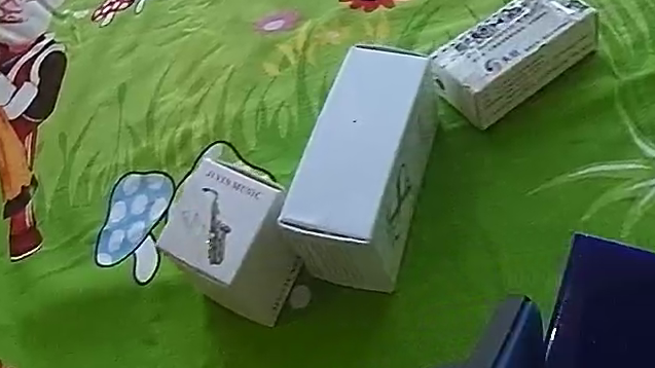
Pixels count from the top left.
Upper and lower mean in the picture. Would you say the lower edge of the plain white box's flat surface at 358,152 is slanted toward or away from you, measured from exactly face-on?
toward
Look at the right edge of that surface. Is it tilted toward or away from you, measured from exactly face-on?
toward
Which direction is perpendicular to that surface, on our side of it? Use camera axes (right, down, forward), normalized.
(-0.28, -0.53, -0.80)
